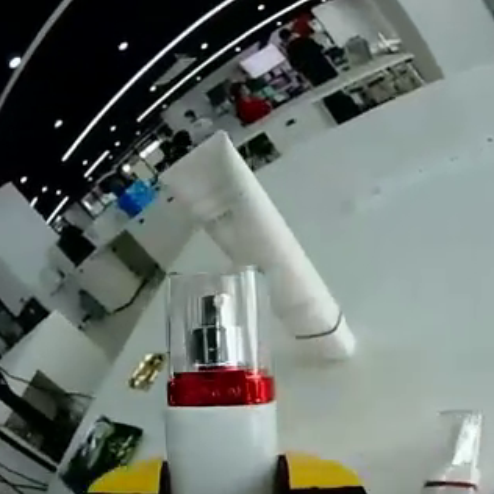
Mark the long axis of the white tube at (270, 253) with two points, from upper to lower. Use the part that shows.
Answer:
(190, 152) and (344, 359)
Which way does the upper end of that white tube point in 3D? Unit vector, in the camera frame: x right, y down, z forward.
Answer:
(-0.58, -0.76, -0.29)
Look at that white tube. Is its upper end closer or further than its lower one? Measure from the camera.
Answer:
closer
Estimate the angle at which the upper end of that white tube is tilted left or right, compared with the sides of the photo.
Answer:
left by 37 deg
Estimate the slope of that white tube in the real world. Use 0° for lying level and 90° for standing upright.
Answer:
88 deg
